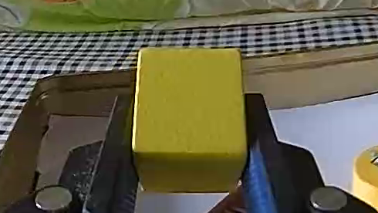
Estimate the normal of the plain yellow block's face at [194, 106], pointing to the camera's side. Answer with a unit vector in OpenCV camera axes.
(-0.02, -0.48, -0.88)
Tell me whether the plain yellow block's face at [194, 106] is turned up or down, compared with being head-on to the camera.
Up
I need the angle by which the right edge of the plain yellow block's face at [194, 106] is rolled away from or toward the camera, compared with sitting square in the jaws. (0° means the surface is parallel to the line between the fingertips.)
2° toward
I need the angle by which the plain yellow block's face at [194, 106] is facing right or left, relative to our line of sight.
1° left
